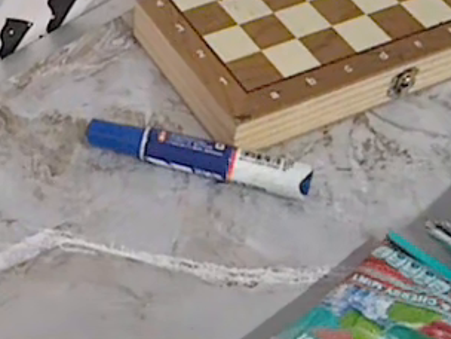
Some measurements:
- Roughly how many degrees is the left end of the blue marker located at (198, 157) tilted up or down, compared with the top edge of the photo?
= up by 14°
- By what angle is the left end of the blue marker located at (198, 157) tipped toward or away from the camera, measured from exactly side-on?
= away by 8°
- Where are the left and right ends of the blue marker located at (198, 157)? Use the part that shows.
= (88, 129) and (312, 186)
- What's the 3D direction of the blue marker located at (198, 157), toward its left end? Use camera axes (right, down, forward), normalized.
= x=-0.97, y=-0.23, z=0.10
